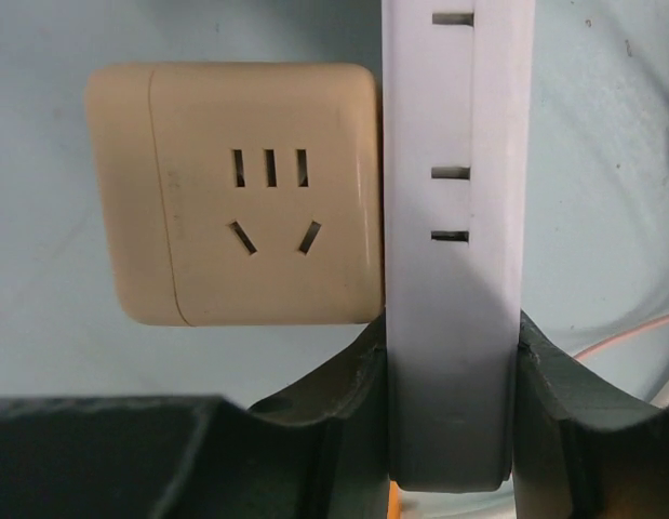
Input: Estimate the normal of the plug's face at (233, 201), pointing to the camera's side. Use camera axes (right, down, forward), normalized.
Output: (-0.20, 0.25, -0.95)
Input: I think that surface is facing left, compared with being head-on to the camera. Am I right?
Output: Yes.
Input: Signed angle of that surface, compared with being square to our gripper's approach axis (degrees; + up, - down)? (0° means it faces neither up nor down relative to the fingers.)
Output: 35
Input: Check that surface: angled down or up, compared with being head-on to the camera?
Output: Down.
